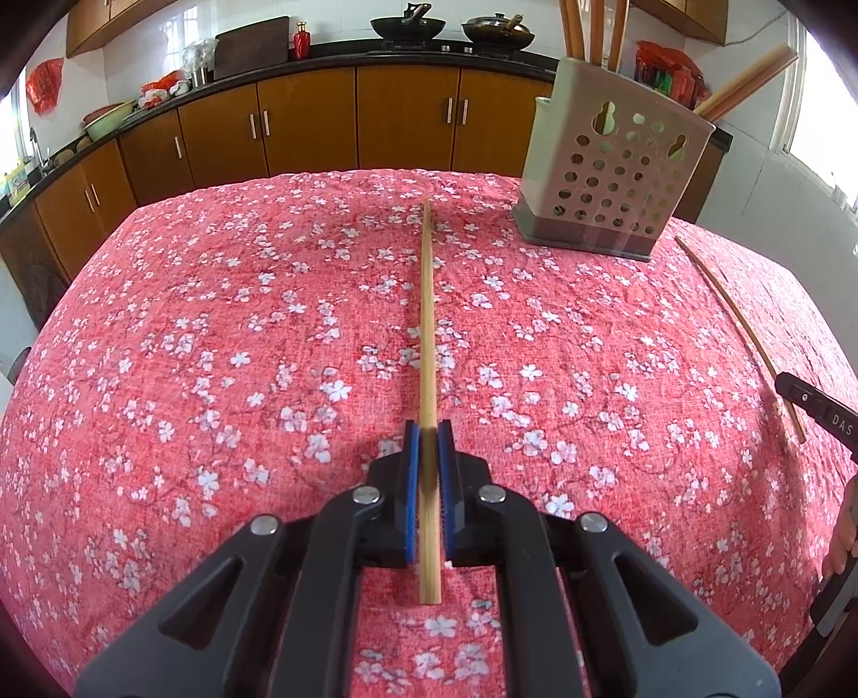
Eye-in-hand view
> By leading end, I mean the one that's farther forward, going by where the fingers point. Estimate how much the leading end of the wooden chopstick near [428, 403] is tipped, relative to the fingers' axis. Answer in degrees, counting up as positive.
35
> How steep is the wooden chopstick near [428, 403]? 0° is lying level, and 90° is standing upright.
1 degree
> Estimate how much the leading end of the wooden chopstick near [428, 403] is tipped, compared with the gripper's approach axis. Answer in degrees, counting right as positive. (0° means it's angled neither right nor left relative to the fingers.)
0
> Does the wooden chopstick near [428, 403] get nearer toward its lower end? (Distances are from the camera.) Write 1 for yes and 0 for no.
1
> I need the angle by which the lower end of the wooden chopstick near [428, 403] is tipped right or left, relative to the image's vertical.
0 degrees
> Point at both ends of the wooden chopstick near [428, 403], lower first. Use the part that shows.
[429, 604] and [426, 200]
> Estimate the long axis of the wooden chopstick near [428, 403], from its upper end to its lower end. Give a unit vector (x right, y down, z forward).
[0.01, 0.77, -0.64]
